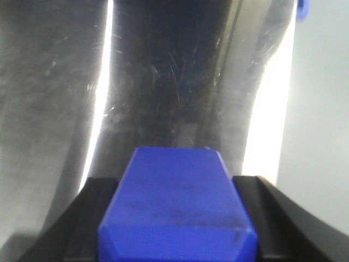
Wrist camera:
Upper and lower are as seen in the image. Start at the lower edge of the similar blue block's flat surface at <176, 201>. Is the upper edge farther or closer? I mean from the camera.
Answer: Farther.
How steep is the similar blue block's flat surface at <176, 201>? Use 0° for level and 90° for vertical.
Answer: 61°.
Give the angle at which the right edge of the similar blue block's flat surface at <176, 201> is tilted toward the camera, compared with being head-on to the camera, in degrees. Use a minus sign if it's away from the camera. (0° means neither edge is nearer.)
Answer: -2
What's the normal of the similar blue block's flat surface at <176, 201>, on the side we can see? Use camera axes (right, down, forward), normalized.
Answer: [0.01, -0.95, -0.32]
